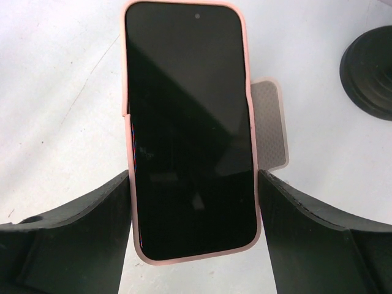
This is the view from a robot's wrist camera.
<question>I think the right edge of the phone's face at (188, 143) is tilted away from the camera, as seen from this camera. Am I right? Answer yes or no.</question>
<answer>Yes.</answer>
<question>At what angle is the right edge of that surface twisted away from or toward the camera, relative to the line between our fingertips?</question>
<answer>Away from the camera by 12 degrees.</answer>
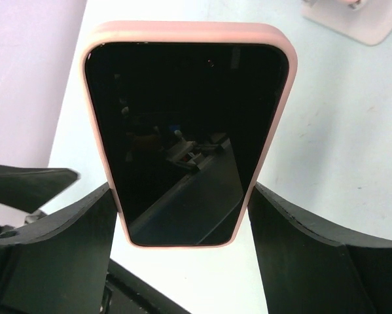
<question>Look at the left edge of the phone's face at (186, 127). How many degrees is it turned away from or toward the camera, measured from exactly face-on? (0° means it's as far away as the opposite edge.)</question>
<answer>Toward the camera by 4 degrees.</answer>
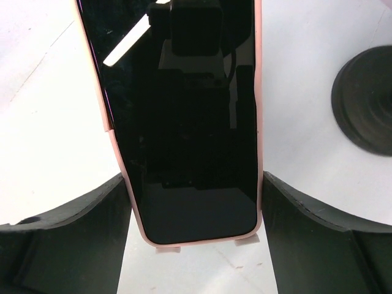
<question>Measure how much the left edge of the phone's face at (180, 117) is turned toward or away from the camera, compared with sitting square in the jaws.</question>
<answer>Toward the camera by 4 degrees.</answer>
